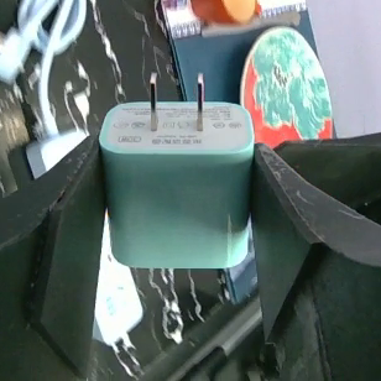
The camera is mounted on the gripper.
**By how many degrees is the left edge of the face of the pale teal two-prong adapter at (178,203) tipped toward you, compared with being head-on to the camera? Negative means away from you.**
-1

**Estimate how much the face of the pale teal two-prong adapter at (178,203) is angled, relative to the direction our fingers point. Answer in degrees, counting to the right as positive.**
0

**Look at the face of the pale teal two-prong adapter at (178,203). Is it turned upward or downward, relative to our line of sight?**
down

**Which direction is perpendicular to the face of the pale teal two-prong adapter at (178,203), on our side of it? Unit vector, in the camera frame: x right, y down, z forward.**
[0.00, 0.64, -0.77]

